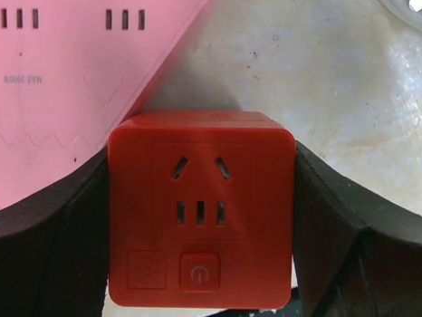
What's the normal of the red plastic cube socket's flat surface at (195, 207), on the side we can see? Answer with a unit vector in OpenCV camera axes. (0.00, 0.22, -0.98)
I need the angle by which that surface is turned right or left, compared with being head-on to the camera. 3 degrees left
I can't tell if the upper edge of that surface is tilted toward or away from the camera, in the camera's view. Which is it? toward
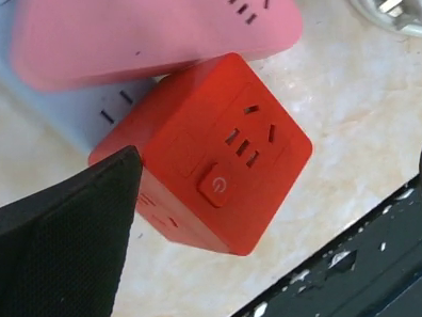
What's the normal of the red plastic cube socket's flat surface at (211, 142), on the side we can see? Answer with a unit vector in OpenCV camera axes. (0.50, -0.03, -0.87)
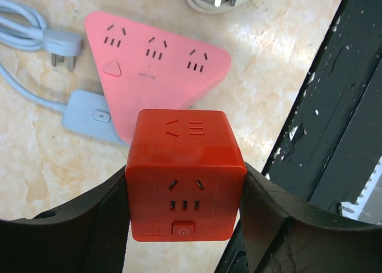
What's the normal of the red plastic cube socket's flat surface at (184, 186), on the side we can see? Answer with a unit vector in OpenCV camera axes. (0.08, 0.47, -0.88)
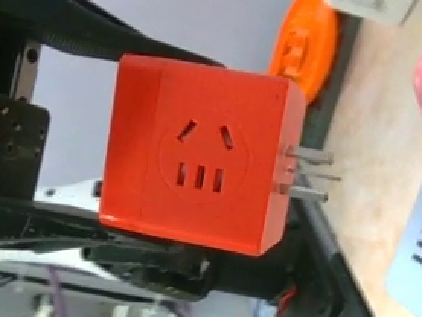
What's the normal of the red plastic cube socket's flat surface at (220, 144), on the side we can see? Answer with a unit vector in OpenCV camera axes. (-0.31, -0.04, -0.95)
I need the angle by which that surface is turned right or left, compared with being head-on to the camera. 17 degrees left
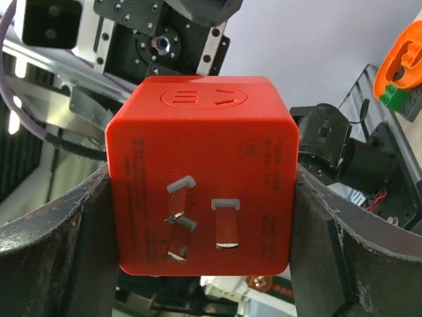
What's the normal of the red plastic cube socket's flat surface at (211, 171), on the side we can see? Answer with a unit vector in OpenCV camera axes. (0.01, 0.40, -0.92)
